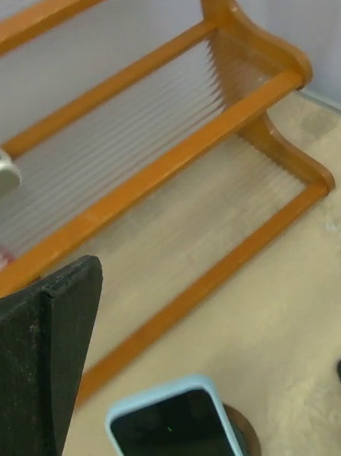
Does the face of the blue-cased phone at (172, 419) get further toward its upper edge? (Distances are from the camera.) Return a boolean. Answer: false
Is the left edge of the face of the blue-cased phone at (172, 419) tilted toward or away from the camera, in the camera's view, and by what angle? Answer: toward by 3°
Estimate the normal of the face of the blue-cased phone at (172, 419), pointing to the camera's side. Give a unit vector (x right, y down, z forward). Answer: x=0.01, y=0.33, z=-0.94
